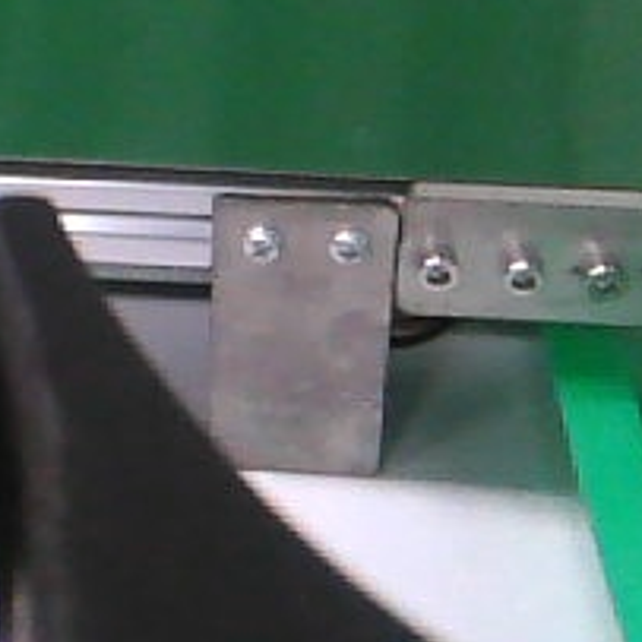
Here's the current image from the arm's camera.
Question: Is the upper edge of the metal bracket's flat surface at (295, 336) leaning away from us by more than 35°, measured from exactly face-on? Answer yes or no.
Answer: No

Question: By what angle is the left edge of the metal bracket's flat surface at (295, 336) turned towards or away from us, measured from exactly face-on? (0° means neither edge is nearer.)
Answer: 2° towards

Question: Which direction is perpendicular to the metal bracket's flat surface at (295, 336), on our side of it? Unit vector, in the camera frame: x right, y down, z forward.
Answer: (0.04, 0.68, -0.73)

